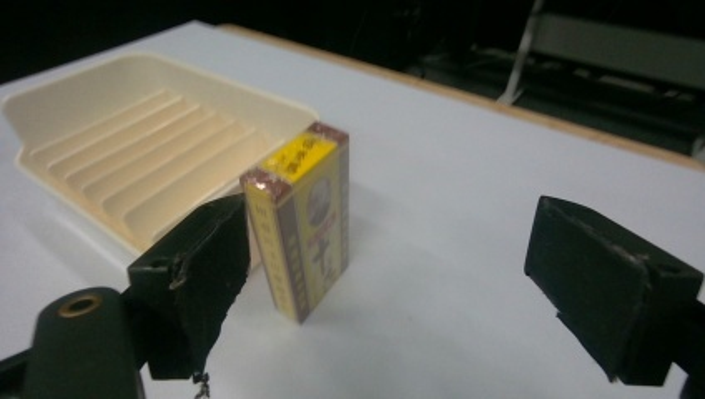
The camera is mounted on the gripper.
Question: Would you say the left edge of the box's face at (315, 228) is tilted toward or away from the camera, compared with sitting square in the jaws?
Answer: Toward the camera.

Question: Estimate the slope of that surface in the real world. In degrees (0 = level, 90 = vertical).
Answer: 89 deg.

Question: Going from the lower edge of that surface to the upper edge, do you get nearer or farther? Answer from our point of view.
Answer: Nearer.

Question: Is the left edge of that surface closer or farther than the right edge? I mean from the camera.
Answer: Closer.

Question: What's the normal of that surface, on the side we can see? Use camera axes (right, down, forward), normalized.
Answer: [0.81, 0.42, -0.41]

